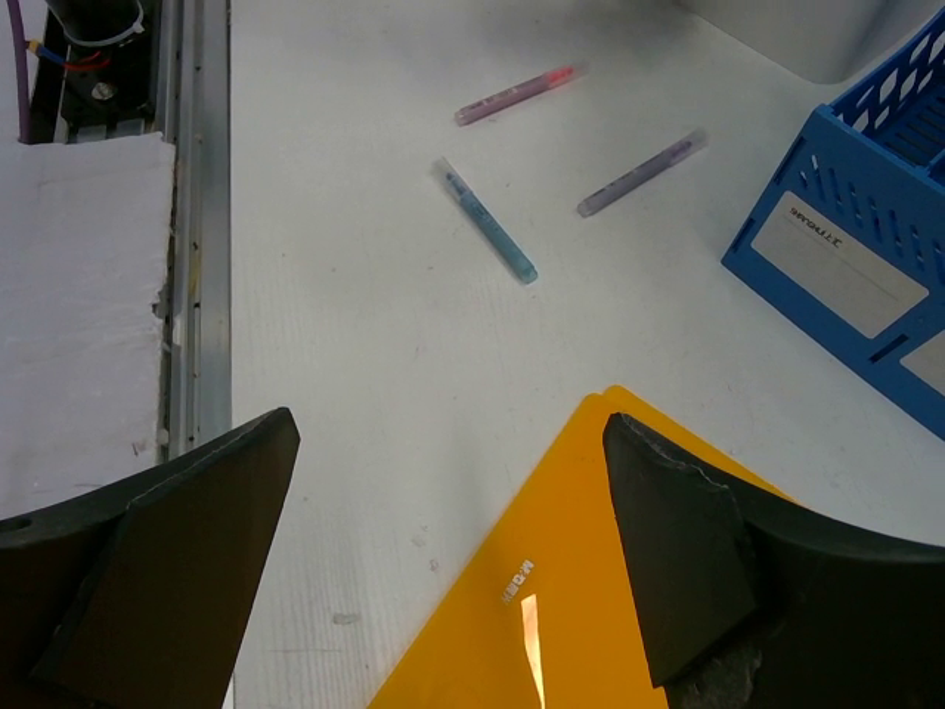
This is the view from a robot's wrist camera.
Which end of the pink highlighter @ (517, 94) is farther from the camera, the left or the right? The right end.
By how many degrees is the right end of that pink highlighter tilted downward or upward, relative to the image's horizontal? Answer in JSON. {"direction": "up", "degrees": 23}
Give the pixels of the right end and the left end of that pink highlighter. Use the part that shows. (582, 67) and (455, 119)
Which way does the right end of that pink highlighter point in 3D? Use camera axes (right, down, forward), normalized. [0.86, -0.46, 0.23]
